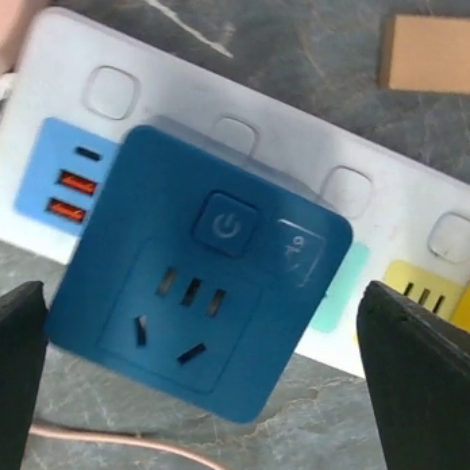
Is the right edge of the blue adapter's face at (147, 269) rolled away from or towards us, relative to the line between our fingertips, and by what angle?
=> 1 degree away
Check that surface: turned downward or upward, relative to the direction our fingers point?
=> Up
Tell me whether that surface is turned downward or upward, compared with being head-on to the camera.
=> Down
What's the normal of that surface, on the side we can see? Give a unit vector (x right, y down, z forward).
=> [0.05, 0.22, -0.97]
